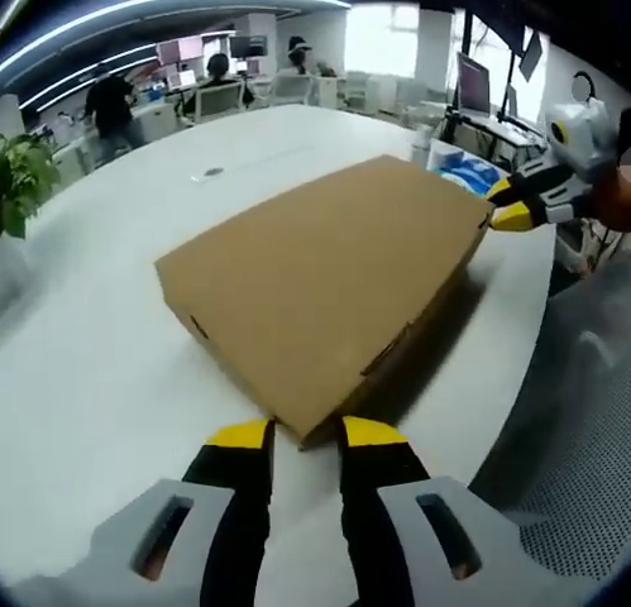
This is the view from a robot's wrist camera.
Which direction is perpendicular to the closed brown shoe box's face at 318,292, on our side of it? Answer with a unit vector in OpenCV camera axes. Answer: x=0.04, y=-0.61, z=-0.79
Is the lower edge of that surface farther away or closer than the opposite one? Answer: closer
